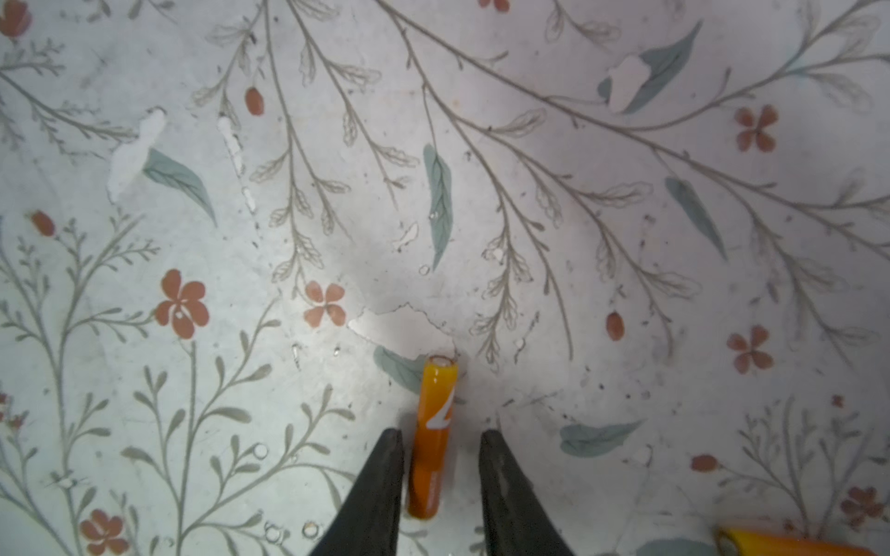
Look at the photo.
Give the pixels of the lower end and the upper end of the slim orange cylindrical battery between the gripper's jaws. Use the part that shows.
(419, 518) and (444, 356)
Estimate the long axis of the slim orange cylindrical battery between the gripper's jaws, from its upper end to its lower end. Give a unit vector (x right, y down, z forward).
(-0.16, 0.98, 0.09)
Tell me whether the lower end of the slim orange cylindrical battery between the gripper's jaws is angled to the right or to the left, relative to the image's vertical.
To the left
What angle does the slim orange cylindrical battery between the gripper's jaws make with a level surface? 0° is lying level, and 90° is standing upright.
1 deg
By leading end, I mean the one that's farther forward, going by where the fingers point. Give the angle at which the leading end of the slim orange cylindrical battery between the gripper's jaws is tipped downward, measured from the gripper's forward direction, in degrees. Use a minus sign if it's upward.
-68
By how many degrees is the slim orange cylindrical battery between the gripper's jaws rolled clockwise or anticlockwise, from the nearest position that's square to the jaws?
10 deg clockwise
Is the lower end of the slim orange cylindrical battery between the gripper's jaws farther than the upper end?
Yes
